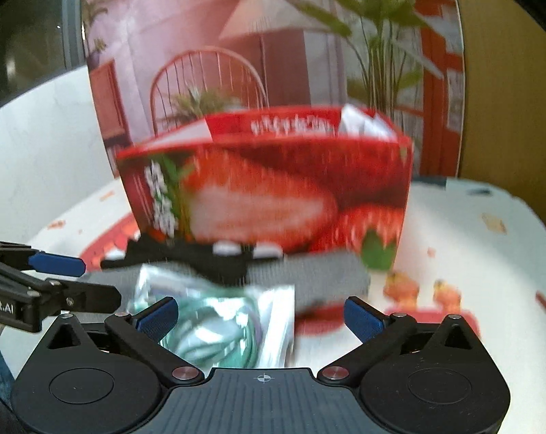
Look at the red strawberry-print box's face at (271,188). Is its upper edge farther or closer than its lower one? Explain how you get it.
Normal (right, down, forward): [-0.27, 0.50, -0.82]
Result: Closer

